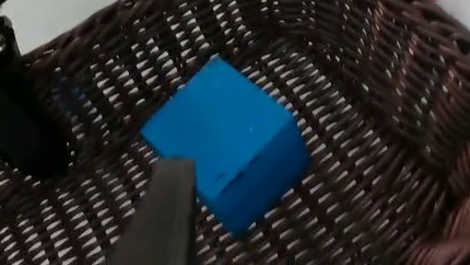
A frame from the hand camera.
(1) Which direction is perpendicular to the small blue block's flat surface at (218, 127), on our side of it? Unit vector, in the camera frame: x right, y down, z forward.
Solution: x=-0.12, y=-0.38, z=-0.92
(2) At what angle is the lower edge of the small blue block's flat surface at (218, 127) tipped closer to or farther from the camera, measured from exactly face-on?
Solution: 23° closer
